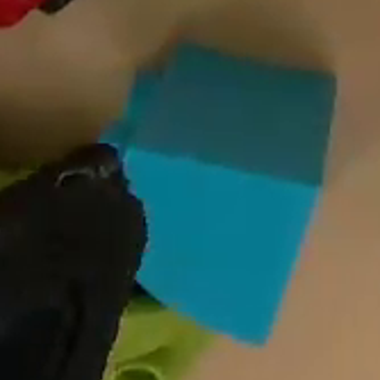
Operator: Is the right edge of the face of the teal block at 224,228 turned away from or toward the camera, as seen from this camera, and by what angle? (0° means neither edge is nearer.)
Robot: 10 degrees toward
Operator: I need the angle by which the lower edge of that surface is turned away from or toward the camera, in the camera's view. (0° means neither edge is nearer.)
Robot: 37 degrees away
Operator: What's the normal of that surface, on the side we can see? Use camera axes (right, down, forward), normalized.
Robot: x=-0.17, y=0.56, z=-0.81
